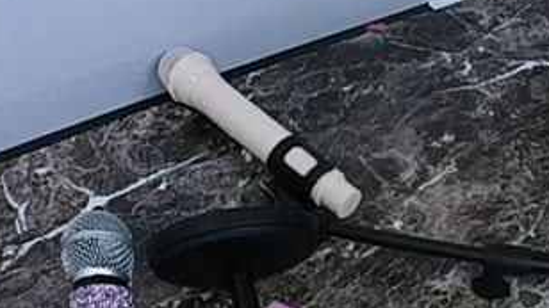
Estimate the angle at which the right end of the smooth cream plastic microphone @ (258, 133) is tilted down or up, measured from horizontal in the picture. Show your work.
Ends: right (354, 209); left (163, 54)
Result: down by 39°

